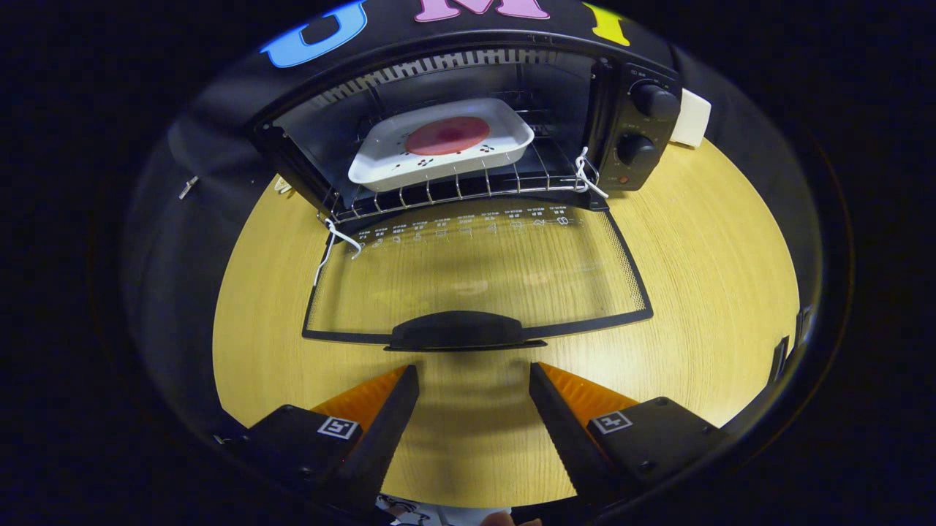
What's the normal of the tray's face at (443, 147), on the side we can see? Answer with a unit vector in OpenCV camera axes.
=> [-0.19, -0.40, -0.90]
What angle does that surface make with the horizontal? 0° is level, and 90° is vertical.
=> 1°
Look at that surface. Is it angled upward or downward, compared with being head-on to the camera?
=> Up
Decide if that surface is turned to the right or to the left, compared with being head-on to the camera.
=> Left
